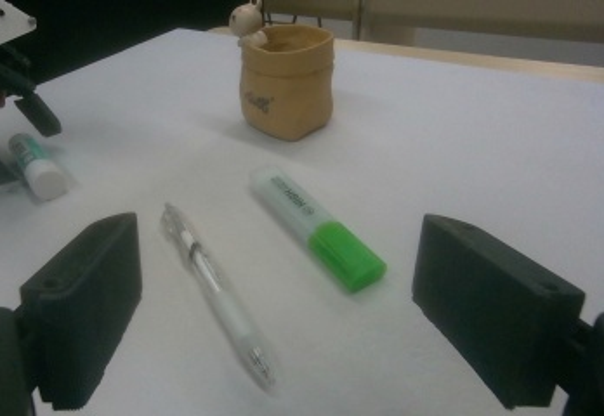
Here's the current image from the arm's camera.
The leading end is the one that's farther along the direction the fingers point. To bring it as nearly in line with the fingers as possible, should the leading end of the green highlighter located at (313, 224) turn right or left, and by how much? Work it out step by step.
Ends: left (257, 169); right (373, 283)
Axis, right to left (right, down, forward): [-0.54, -0.53, 0.65]
Fingers: [-0.15, -0.31, 0.94]
Result: turn it 27° right

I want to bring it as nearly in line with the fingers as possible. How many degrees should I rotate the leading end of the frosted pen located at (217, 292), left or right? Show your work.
Ends: upper (165, 206); lower (273, 385)
Axis, lower to upper (right, down, forward): [-0.57, -0.54, 0.62]
Fingers: [-0.15, -0.31, 0.94]
Result: turn it 29° right

